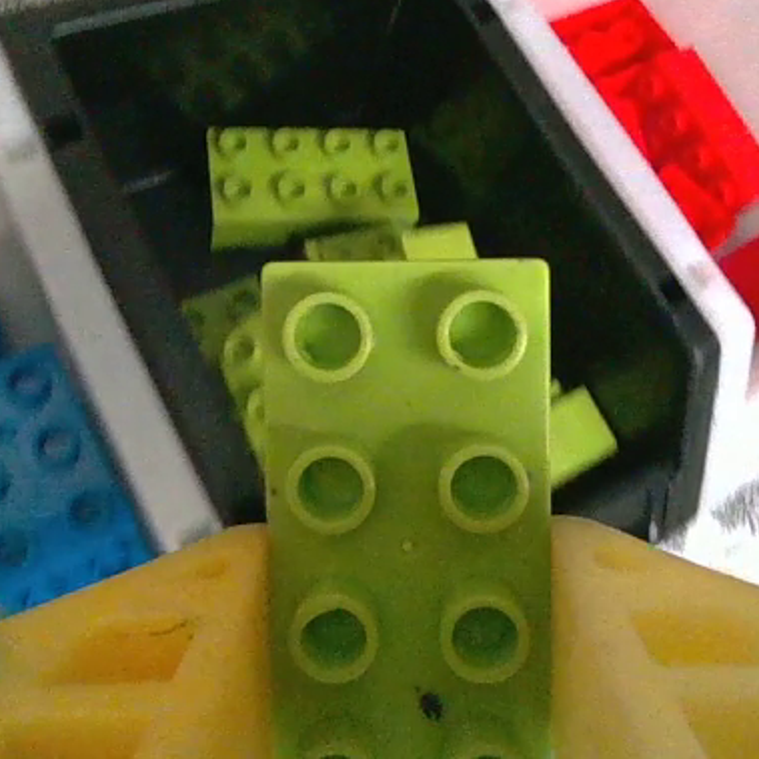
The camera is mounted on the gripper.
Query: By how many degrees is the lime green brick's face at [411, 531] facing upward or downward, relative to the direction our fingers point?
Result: upward by 26 degrees
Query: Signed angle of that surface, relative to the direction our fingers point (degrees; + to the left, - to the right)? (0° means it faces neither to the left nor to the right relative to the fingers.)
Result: 2
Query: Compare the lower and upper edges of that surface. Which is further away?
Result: the lower edge
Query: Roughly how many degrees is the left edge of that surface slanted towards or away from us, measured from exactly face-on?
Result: away from us by 1 degree
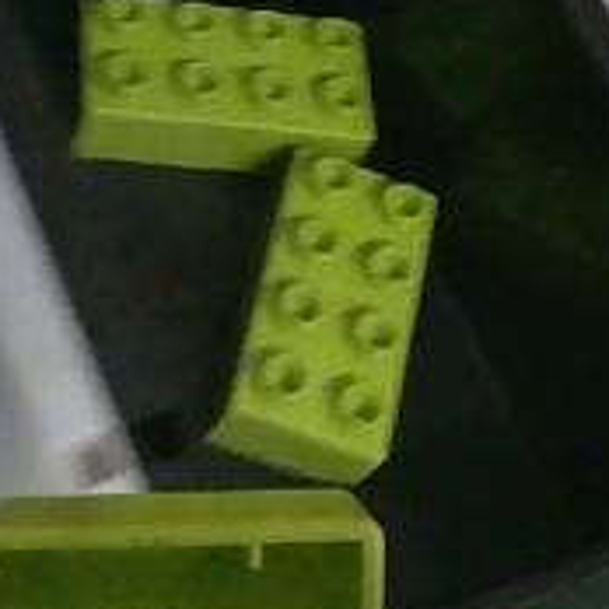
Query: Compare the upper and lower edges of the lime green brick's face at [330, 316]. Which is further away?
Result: the upper edge
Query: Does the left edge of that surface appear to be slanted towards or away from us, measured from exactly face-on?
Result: towards us
